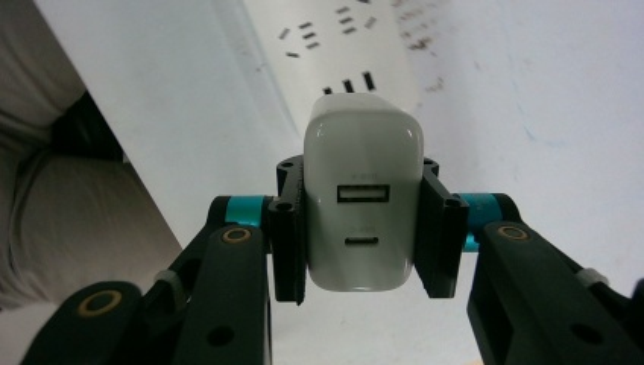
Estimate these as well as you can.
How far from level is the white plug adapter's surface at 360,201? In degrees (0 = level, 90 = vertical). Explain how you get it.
Normal (right, down, forward): [-0.01, 0.28, -0.96]
Up: [0.06, 0.30, -0.95]
Result: 4 degrees.
